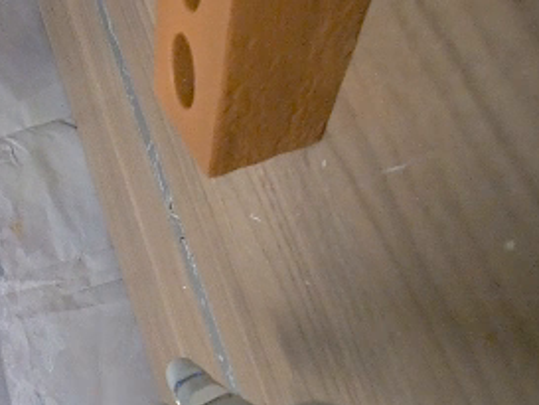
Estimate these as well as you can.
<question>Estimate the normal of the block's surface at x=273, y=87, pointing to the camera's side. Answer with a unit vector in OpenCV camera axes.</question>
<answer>x=0.46, y=0.66, z=-0.60</answer>
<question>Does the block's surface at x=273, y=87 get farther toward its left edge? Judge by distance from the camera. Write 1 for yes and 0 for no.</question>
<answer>0</answer>
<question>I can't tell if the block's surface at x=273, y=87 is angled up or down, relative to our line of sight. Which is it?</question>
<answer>Down</answer>
